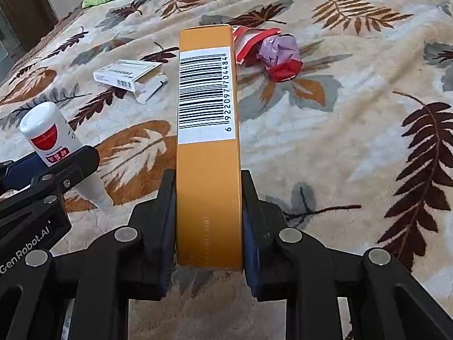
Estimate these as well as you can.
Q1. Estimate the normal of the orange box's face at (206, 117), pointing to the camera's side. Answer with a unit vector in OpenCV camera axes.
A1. [-0.08, -0.24, -0.97]

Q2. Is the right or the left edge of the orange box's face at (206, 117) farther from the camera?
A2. Left.

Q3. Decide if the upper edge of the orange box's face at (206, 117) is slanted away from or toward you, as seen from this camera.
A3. Away.

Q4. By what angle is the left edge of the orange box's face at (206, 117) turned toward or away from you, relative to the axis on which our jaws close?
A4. 9° away.

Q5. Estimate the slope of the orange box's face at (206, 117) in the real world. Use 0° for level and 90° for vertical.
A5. 26°.

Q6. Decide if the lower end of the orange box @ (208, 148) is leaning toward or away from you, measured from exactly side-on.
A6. Toward.

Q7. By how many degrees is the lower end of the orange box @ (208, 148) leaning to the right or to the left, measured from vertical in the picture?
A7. 0°.

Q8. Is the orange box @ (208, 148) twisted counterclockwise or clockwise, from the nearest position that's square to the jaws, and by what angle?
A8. 0°.

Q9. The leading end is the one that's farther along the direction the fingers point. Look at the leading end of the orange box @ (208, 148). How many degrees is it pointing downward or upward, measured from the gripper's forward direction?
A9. 48° up.

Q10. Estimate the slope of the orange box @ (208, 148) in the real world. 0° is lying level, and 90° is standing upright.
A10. 25°.

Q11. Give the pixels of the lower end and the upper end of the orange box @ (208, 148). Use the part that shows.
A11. (209, 270) and (207, 25)

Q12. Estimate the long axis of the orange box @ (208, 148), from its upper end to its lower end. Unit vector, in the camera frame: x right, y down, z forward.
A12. [0.03, 0.97, -0.23]

